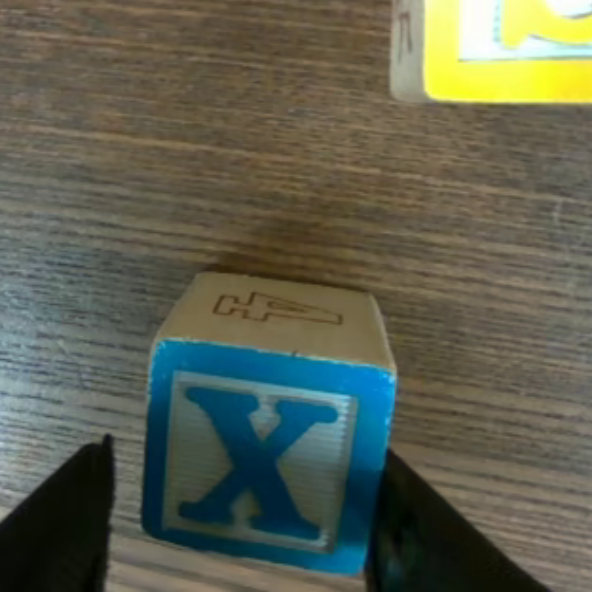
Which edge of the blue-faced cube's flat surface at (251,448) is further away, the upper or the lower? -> lower
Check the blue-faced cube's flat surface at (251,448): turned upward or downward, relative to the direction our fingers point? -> up
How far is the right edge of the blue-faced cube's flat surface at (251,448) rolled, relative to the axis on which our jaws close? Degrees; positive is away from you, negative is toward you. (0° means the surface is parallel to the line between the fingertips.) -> -7
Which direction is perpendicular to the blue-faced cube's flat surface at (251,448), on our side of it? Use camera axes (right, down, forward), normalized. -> (-0.04, 0.26, -0.97)
